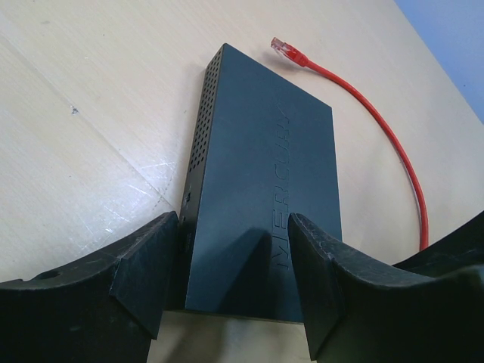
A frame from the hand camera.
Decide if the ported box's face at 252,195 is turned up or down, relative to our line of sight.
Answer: up
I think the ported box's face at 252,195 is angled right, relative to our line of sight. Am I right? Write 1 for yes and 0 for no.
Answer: 1
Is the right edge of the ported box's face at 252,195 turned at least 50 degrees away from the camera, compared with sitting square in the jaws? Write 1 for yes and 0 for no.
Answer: 0
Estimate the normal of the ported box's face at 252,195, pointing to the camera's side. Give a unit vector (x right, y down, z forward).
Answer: [0.53, -0.35, -0.78]
